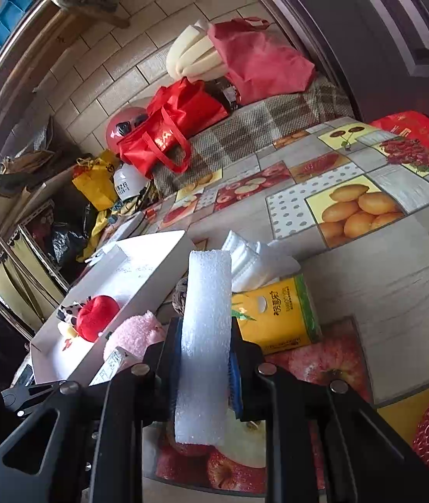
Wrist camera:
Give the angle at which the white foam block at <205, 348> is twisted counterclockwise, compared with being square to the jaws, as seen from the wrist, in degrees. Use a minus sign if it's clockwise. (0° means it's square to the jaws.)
-8
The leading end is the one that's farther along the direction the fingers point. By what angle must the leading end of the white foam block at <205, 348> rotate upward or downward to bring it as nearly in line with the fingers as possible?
turn it down by 48 deg
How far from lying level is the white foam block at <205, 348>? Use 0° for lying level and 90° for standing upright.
20 deg
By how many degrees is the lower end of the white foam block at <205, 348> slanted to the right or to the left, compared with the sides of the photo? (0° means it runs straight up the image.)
left by 6 deg
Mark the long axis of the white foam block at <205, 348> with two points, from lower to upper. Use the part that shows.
<194, 445> and <215, 249>
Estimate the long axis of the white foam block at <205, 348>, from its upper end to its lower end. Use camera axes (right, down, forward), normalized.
[-0.08, 0.87, -0.49]
